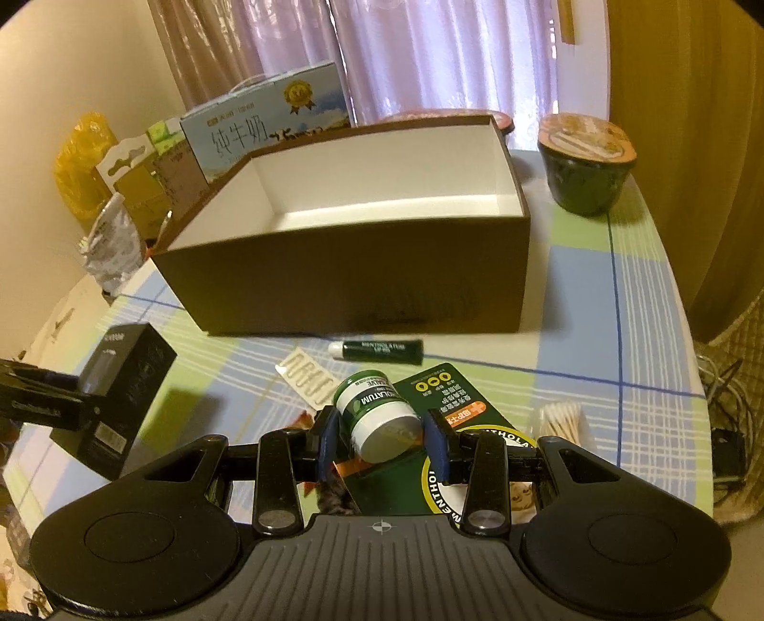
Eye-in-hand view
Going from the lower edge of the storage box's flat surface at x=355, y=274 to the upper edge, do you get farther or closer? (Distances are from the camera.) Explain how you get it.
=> Normal (right, down, forward): (-0.16, 0.74, -0.66)
Result: closer
